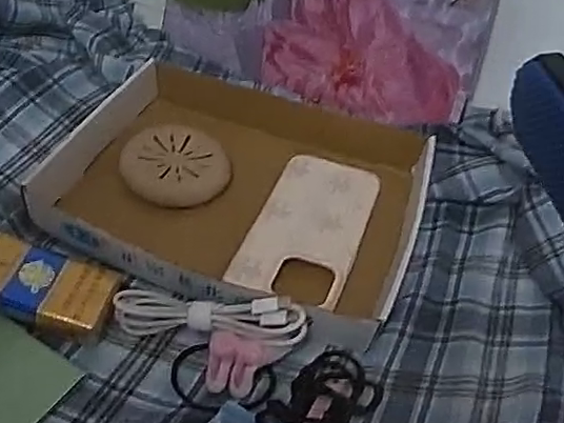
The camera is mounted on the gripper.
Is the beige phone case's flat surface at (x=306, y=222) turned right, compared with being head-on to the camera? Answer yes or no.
yes
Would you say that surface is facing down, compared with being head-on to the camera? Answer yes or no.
no
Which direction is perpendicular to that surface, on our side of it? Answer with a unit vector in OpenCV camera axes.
[0.13, -0.68, -0.73]
